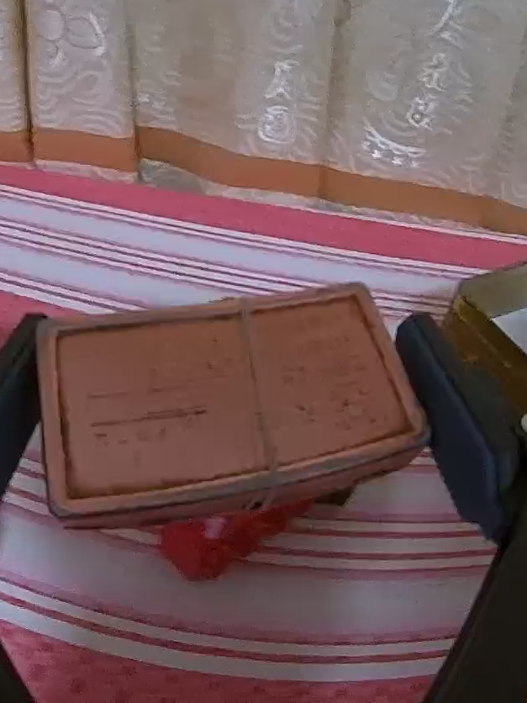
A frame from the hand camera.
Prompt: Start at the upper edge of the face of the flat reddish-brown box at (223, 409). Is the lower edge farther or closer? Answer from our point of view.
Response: closer

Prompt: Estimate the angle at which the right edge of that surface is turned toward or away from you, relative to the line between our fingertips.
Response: away by 6°

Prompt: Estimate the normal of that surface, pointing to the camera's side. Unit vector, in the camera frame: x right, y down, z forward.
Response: [0.17, -0.43, -0.89]

